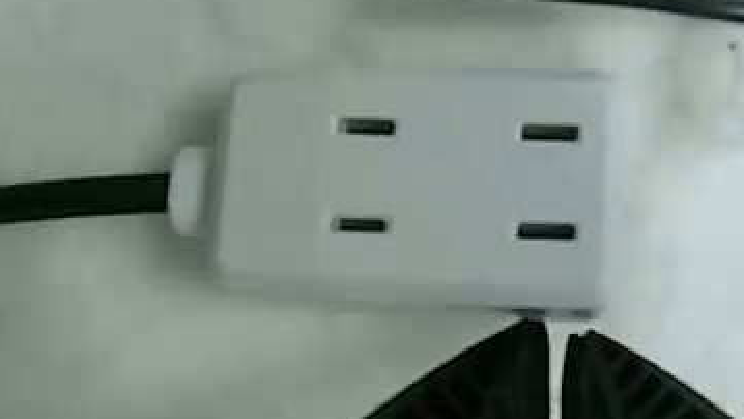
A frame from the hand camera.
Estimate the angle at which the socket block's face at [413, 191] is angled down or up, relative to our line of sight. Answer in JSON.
{"direction": "up", "degrees": 1}
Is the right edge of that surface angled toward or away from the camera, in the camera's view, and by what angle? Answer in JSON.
{"direction": "toward", "degrees": 12}
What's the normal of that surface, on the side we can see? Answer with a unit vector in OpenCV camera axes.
x=-0.25, y=0.00, z=-0.97
